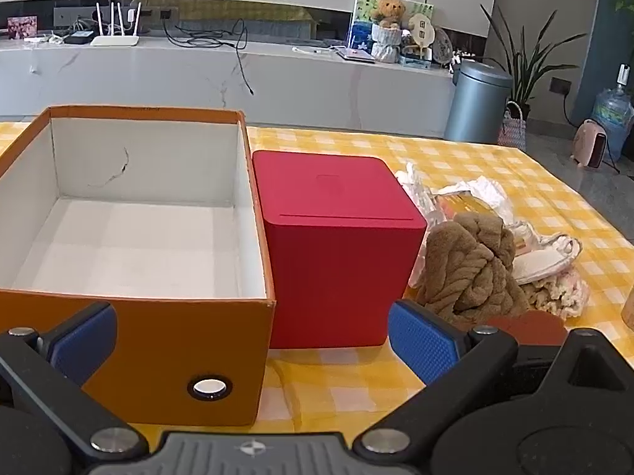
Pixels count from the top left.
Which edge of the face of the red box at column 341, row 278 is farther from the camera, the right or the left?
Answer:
right
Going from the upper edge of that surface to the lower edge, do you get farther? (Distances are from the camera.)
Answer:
yep
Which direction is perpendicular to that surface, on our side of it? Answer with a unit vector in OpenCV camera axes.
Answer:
x=0.19, y=0.57, z=-0.80
